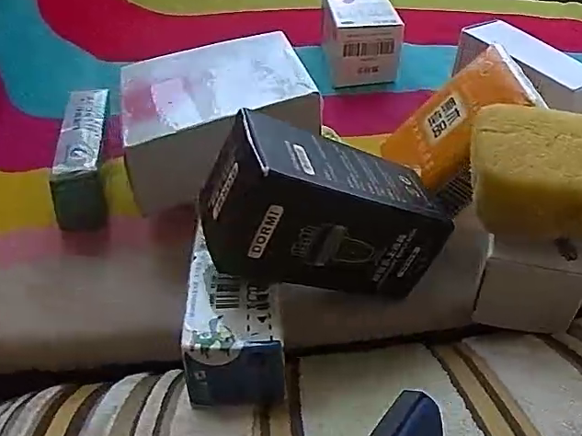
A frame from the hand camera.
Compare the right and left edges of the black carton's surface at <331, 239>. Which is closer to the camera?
left
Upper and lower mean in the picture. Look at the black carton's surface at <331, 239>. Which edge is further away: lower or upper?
lower
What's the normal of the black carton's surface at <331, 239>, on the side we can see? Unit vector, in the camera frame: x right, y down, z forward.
[0.29, 0.57, -0.77]
